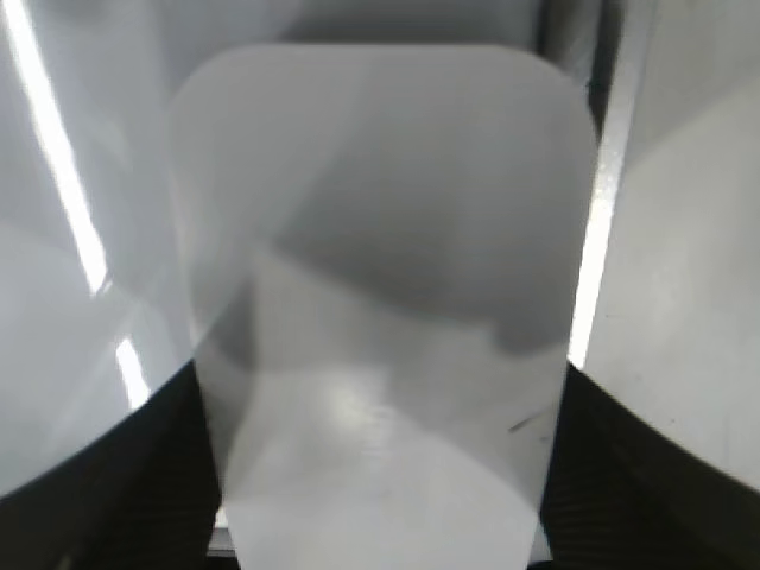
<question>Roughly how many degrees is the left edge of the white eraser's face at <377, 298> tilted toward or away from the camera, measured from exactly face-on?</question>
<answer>3 degrees away</answer>
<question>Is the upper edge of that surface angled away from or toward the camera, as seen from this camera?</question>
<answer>toward</answer>
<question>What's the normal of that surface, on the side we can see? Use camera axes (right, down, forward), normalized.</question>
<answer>(-0.04, 0.42, -0.91)</answer>
